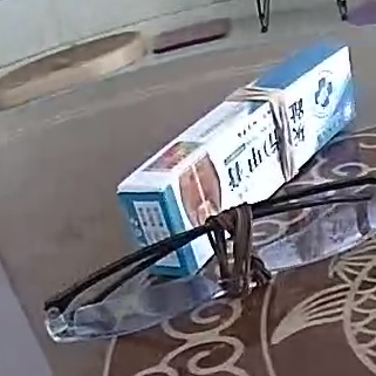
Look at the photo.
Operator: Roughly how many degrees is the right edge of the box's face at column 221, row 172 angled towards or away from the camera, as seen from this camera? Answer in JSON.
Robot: {"direction": "away", "degrees": 54}
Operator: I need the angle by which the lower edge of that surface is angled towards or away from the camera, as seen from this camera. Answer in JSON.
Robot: {"direction": "away", "degrees": 5}
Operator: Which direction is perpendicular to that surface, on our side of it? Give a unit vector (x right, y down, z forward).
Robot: [0.78, 0.05, -0.62]
